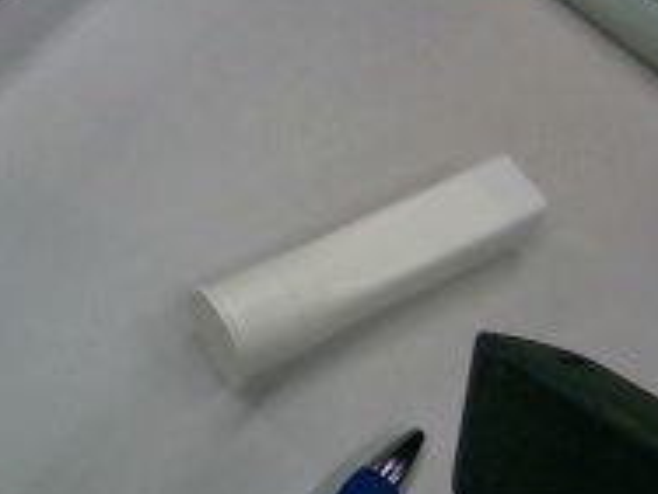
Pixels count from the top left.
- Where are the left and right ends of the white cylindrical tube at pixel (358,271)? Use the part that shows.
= (203,346) and (536,186)
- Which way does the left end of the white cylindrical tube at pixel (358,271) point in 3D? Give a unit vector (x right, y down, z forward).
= x=-0.81, y=0.39, z=-0.45
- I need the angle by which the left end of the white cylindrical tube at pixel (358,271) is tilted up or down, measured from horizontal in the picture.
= 26° down
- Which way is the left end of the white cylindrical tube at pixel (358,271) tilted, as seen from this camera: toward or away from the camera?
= toward
